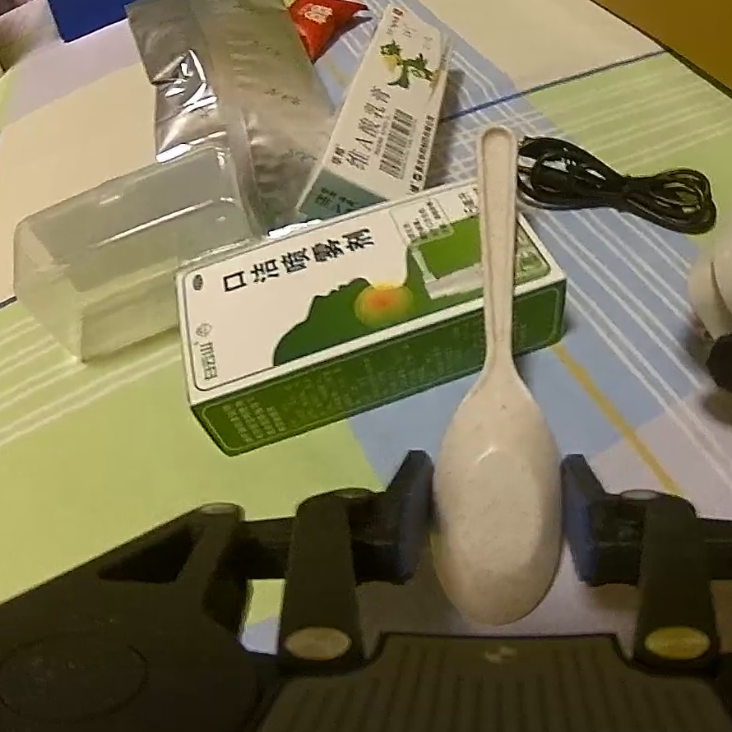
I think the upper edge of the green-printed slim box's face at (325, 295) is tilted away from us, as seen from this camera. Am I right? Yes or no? yes
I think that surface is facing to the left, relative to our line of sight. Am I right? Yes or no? yes
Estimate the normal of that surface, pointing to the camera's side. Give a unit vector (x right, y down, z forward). (-0.16, -0.54, -0.83)
